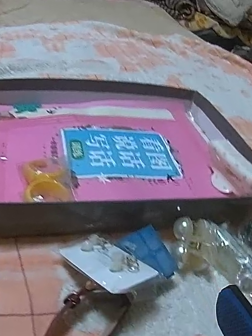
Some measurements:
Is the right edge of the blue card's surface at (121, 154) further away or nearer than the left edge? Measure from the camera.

Further away

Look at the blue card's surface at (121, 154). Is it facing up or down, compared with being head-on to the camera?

Up

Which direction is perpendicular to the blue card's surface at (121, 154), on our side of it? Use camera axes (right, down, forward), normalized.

[0.23, -0.75, -0.62]

